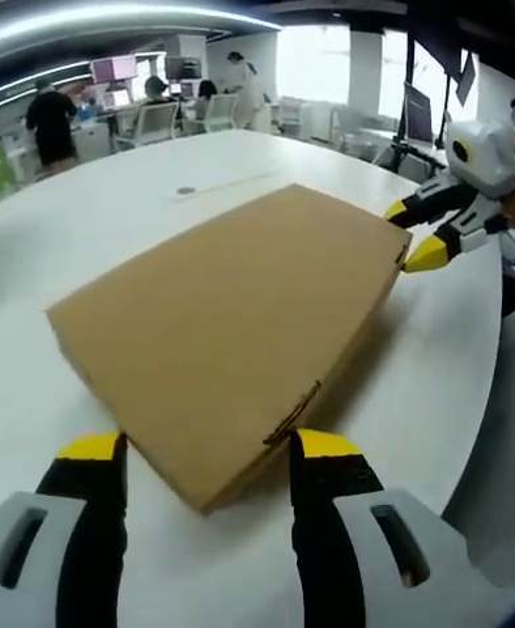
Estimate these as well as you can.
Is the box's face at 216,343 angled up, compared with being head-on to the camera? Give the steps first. Normal (right, down, forward): (0.10, -0.68, -0.73)
Result: Yes.
